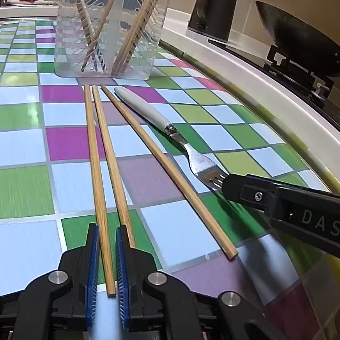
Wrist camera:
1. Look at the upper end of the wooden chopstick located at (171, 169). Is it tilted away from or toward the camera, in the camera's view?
Away from the camera.
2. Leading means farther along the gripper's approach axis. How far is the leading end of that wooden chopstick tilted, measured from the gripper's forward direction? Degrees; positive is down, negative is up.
-30
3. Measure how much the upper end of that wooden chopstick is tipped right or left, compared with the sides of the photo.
Left by 38 deg.
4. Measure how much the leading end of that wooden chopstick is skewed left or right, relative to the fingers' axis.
Left by 24 deg.
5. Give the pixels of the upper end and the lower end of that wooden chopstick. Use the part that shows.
(101, 85) and (234, 257)
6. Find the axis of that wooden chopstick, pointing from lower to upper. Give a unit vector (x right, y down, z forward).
[-0.51, -0.66, 0.55]
